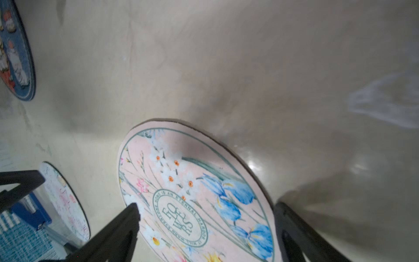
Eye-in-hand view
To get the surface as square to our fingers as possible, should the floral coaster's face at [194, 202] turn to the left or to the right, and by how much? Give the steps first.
Normal (right, down, forward): (-0.43, 0.32, -0.85)
Fingers: (-0.01, -0.45, 0.89)
Result: Turn it 26° right

